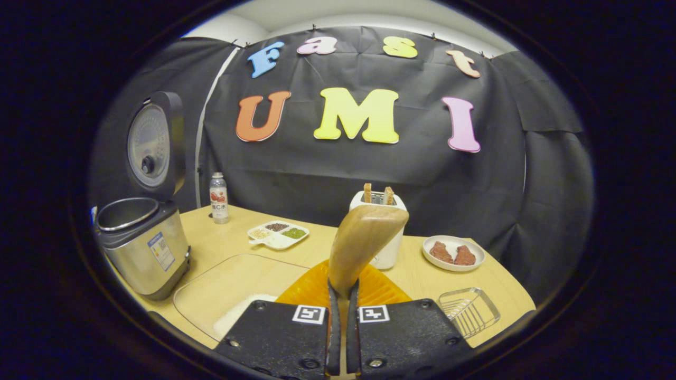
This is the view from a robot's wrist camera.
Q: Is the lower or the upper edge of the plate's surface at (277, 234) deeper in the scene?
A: Upper
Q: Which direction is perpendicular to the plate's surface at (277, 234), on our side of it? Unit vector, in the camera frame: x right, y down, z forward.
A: [0.08, -0.98, -0.17]
